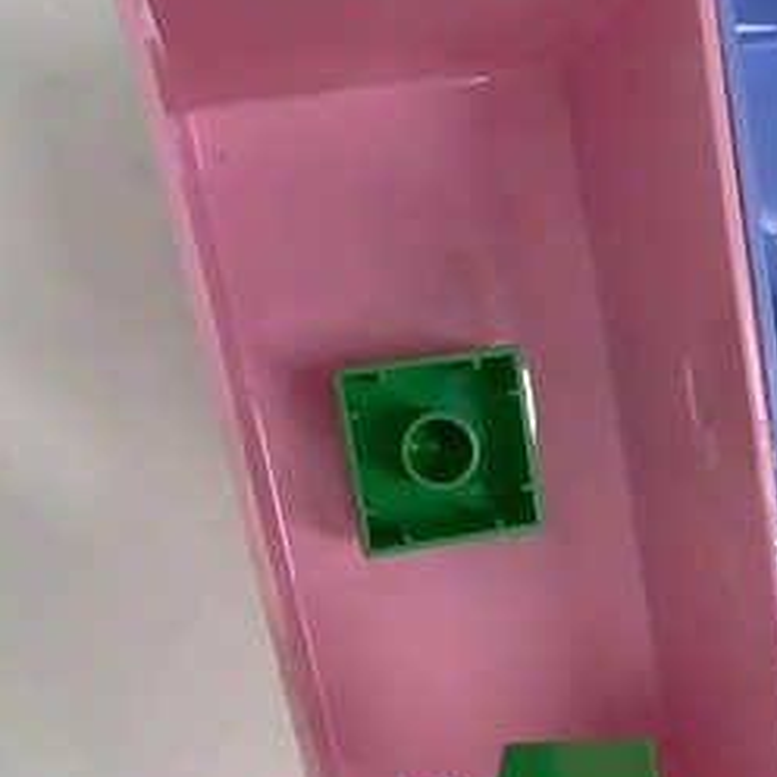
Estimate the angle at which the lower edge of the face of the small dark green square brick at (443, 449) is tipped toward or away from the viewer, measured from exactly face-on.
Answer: 6° away
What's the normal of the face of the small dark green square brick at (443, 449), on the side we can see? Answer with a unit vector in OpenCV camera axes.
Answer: (-0.01, 0.07, -1.00)
